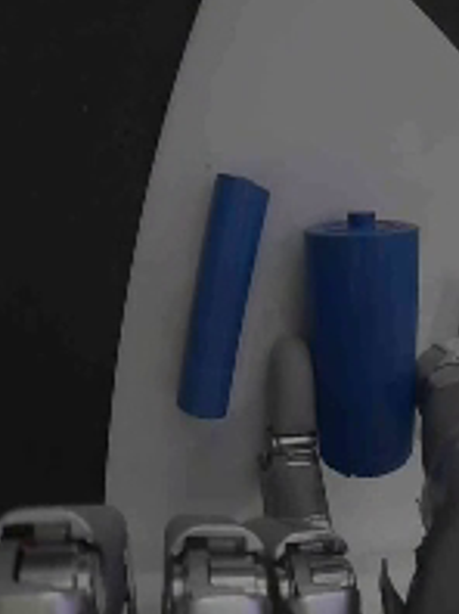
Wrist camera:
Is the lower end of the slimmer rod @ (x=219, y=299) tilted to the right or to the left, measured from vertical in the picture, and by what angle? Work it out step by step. Ends: lower (x=201, y=419); upper (x=243, y=179)
Result: To the left by 10 deg
